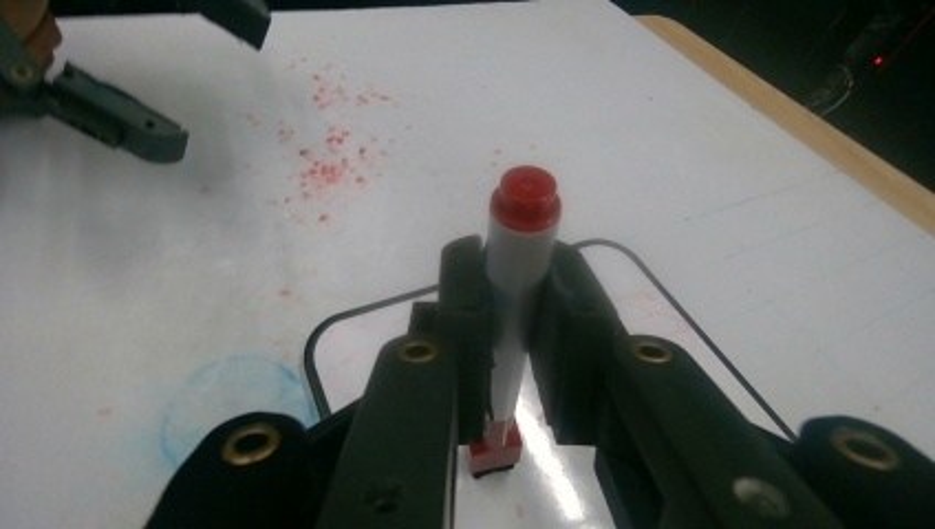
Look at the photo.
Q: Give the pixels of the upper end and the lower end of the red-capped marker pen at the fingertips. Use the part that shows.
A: [530, 166] and [496, 478]
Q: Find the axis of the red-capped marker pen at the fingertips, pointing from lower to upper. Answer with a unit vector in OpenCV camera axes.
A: [0.02, -0.78, -0.62]
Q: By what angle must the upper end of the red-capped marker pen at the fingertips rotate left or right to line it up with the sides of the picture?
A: Turn it 6 deg left
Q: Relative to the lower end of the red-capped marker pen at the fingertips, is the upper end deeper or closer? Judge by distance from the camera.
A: Closer
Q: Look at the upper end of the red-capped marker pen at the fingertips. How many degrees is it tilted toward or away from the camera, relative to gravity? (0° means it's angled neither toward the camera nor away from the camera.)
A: 7 deg away
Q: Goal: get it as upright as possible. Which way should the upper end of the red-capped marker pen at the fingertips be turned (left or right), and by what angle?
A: Turn it 12 deg right
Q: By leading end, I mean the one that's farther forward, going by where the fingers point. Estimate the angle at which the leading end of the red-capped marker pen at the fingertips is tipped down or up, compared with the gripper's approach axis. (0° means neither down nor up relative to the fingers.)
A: 70 deg down
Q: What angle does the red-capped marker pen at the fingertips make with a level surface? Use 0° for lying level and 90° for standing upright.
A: 76 deg
